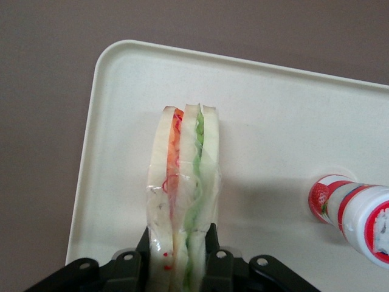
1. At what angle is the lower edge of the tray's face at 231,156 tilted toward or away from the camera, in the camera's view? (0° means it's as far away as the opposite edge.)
5° away
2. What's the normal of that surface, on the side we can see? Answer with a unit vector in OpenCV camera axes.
x=-0.03, y=0.04, z=-1.00
